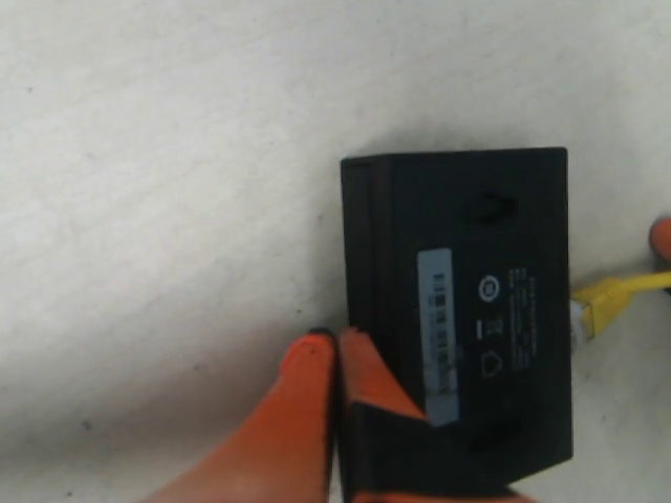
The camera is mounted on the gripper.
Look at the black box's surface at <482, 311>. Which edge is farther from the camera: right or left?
The right edge.
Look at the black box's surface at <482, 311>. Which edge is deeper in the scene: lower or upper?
The lower edge.
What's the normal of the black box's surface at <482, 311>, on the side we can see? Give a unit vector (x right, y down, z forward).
x=0.42, y=0.09, z=-0.90
